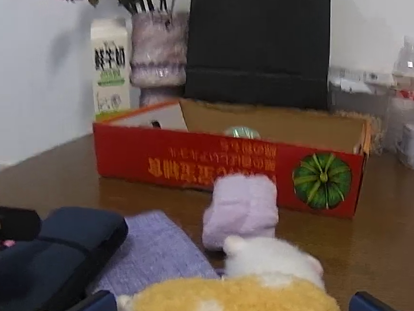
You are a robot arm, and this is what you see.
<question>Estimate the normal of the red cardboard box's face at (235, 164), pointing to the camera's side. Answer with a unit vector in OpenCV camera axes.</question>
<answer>x=-0.42, y=0.30, z=-0.86</answer>
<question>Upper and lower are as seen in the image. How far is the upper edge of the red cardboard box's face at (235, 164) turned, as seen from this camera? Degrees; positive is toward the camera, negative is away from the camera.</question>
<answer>20</answer>
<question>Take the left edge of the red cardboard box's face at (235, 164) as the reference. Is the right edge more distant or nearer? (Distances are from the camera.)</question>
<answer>nearer</answer>
